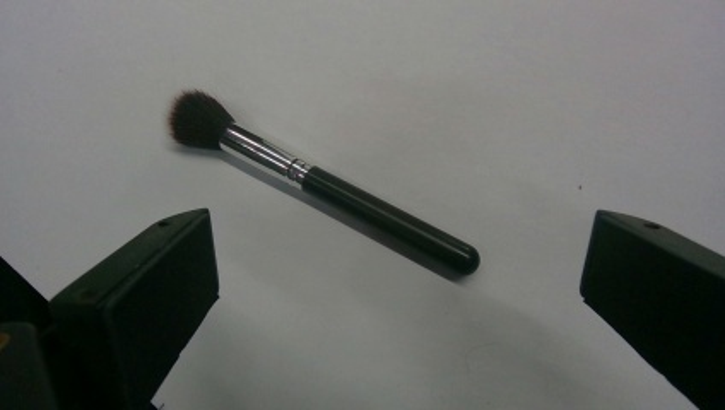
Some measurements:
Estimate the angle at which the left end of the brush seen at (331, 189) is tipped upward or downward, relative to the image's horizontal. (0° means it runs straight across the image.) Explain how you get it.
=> Ends: left (172, 107); right (478, 265)
Result: Upward by 27°.
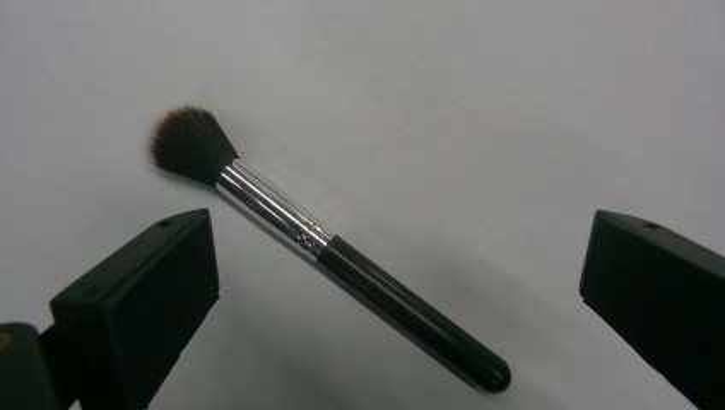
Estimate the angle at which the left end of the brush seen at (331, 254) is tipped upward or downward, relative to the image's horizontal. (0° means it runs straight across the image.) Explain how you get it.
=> Ends: left (160, 121); right (506, 388)
Result: Upward by 38°.
